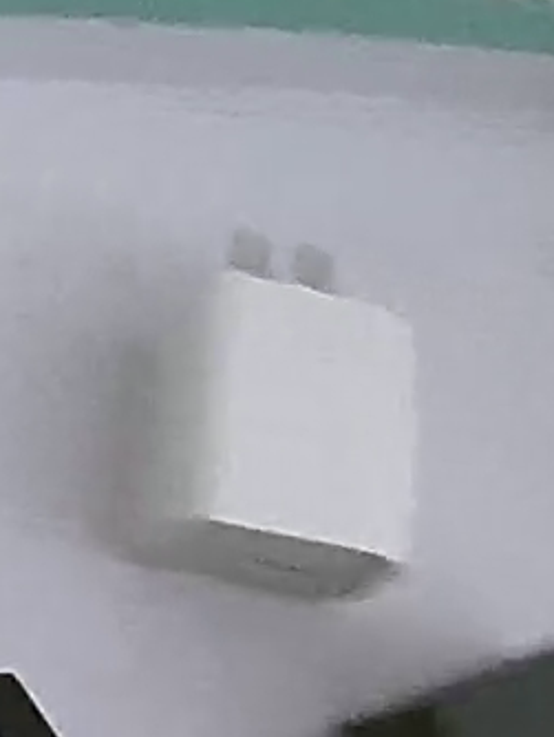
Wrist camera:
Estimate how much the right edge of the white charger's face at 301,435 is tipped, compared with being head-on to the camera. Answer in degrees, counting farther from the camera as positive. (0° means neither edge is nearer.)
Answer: 26
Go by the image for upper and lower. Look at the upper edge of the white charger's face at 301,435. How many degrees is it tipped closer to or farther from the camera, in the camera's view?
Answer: farther by 22°
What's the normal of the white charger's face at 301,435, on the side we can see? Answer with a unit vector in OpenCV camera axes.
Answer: [0.39, -0.38, -0.84]
